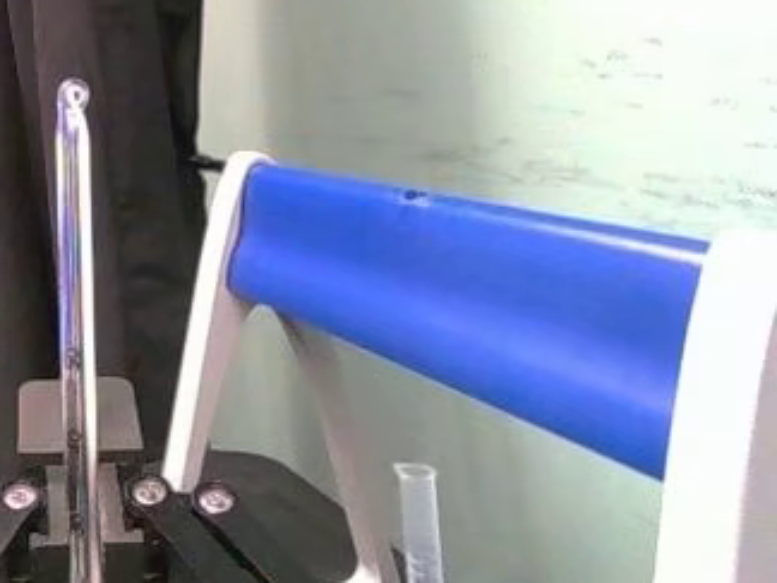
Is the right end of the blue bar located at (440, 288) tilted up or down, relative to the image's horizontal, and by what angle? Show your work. Ends: right (689, 373); left (236, 219)
Result: Down by 19°
